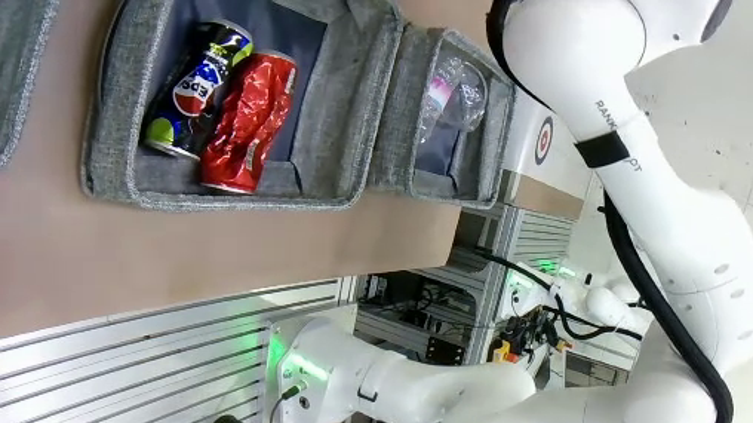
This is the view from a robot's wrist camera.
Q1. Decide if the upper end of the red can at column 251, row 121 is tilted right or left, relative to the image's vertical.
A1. right

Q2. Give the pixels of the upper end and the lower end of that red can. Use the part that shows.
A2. column 280, row 53 and column 225, row 191

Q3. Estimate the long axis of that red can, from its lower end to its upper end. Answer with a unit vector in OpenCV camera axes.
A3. (0.34, -0.94, 0.05)

